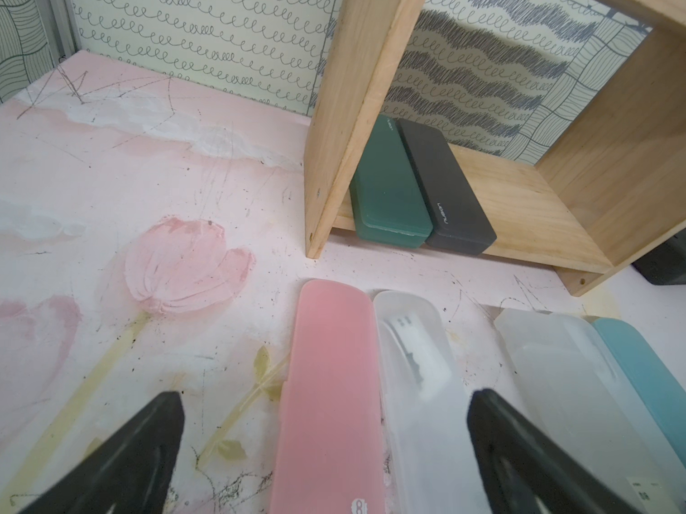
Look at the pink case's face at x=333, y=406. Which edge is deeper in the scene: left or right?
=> Right
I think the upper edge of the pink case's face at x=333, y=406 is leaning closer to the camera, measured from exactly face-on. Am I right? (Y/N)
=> N
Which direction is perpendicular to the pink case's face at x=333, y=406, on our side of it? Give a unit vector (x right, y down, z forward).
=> (0.34, -0.62, -0.71)
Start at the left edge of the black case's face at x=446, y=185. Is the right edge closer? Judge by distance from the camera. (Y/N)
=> N
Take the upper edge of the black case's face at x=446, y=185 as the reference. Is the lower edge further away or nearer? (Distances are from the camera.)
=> Nearer
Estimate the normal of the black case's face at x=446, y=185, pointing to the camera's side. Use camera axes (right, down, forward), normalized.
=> (0.32, -0.60, -0.73)
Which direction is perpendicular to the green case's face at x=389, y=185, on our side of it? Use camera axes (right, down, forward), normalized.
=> (0.30, -0.60, -0.74)
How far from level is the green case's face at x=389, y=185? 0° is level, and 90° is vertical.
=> 2°
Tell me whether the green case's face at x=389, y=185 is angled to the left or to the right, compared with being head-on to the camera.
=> Right
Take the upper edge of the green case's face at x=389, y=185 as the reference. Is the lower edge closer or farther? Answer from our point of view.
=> Closer
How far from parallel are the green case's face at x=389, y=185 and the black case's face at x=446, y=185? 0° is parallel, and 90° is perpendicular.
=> 1°
